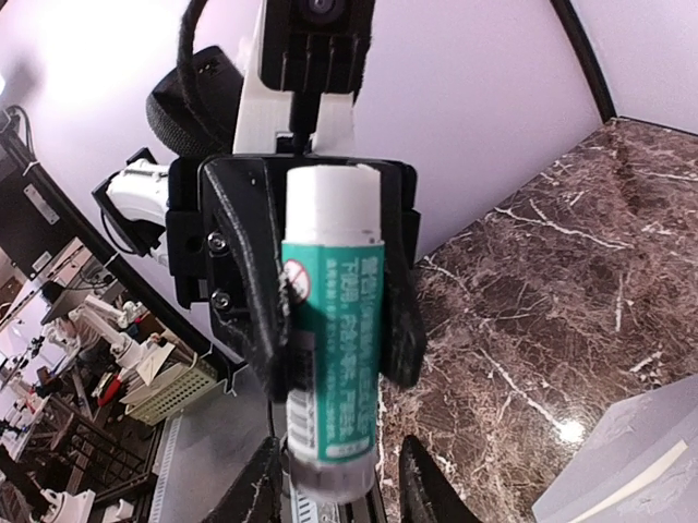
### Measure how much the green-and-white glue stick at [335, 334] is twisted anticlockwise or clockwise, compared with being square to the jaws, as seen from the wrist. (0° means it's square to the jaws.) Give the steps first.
Ends: upper [336, 165]; lower [335, 502]
Axis, lower to upper (right, down, forward): [0.01, -1.00, -0.10]
Fingers: [-0.02, -0.43, 0.90]
Result: 1° clockwise

